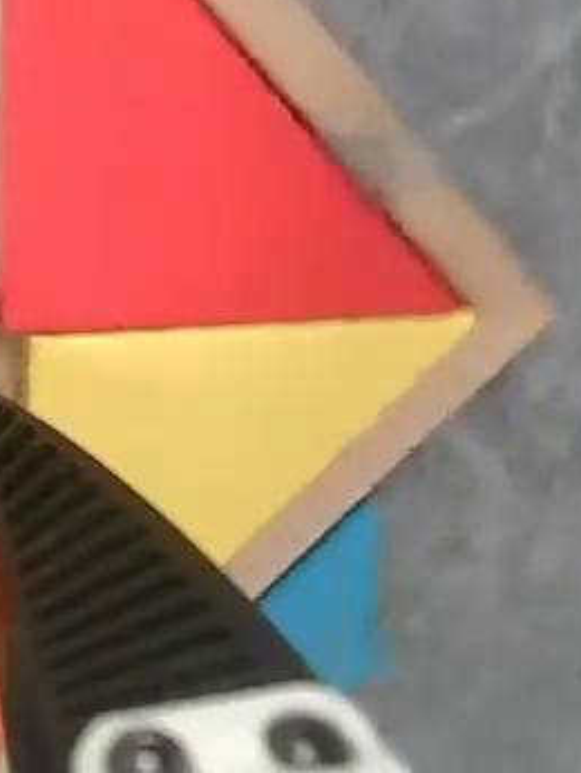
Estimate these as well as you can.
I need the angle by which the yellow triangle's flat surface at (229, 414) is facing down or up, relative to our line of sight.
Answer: 27 degrees down.
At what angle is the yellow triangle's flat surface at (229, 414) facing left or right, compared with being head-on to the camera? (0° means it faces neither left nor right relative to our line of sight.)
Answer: 24 degrees right.
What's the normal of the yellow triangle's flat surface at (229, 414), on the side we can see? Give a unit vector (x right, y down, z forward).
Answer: x=0.41, y=0.40, z=-0.82
